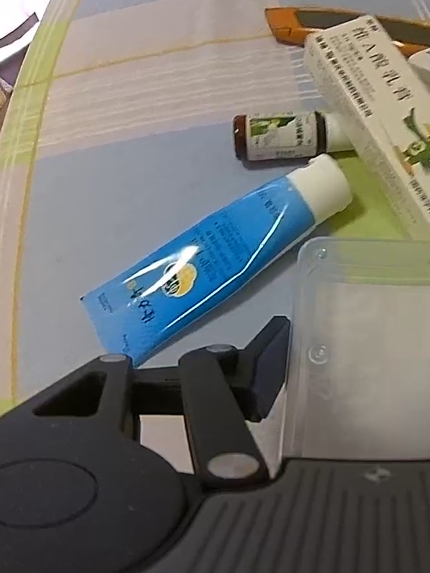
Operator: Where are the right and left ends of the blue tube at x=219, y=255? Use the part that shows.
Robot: x=343, y=170 and x=98, y=342
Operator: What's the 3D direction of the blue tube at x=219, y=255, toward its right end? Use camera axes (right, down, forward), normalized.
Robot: [0.81, -0.56, -0.20]
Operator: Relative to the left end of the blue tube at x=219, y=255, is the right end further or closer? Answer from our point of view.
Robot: closer
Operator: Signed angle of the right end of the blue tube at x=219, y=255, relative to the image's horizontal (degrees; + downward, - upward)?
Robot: -35
